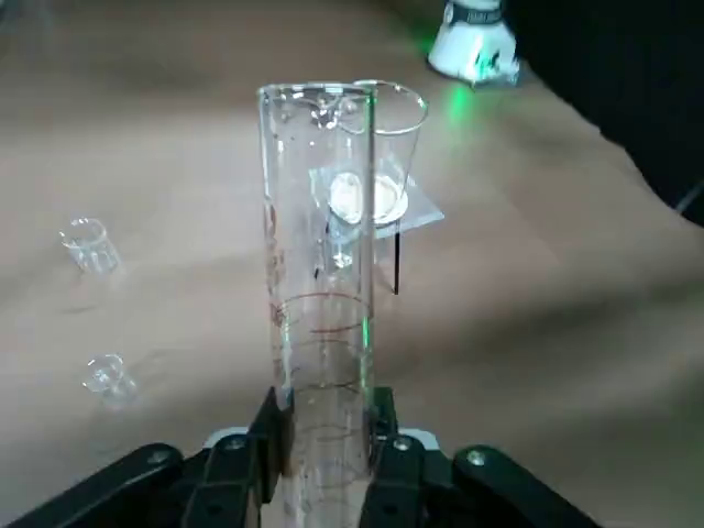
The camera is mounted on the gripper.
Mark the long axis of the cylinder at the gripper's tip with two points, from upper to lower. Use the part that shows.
(311, 84) and (333, 527)
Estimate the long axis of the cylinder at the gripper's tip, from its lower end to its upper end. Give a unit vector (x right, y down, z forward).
x=-0.03, y=-0.97, z=-0.22
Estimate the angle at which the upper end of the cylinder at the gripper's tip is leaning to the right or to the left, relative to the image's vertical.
to the left by 3 deg
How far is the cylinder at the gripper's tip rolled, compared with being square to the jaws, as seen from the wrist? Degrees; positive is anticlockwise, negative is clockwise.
1
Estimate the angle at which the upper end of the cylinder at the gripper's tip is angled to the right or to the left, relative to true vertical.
to the left by 10 deg
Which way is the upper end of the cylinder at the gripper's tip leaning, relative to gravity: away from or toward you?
away from me
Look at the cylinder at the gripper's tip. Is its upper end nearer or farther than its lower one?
nearer
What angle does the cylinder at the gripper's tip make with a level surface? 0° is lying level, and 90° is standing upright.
52 deg
